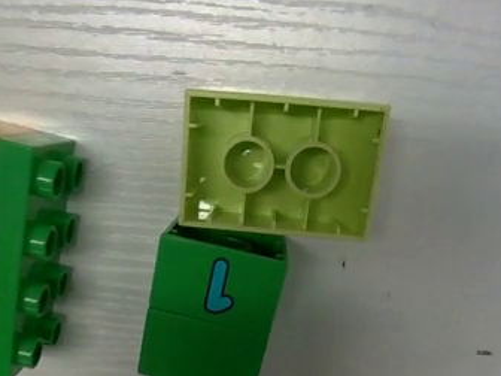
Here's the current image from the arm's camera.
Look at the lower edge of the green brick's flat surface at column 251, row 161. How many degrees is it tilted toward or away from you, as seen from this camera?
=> away by 4°
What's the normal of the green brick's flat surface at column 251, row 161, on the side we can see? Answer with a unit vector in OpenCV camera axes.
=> (-0.04, 0.10, -0.99)
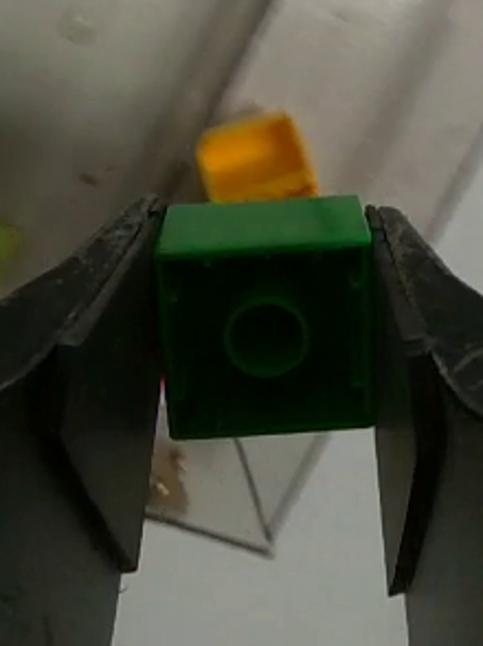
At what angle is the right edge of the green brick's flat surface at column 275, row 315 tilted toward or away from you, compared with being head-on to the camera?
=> toward by 1°
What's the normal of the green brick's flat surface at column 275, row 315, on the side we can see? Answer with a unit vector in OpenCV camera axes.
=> (-0.05, 0.46, -0.89)
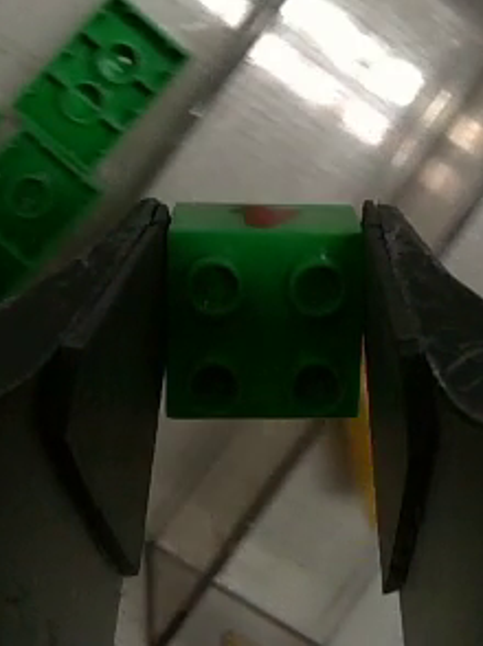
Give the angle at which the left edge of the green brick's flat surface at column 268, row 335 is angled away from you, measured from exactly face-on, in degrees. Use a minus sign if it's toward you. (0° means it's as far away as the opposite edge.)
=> -2
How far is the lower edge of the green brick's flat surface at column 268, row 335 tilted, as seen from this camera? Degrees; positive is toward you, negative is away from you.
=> -22
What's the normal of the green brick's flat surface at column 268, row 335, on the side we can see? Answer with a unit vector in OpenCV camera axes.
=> (0.00, 0.37, -0.93)
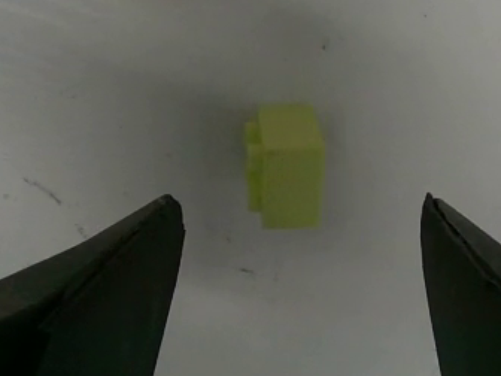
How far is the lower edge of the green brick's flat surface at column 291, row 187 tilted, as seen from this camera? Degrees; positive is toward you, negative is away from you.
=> -32
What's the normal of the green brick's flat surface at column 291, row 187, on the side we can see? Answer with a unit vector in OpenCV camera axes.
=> (0.04, 0.53, -0.84)
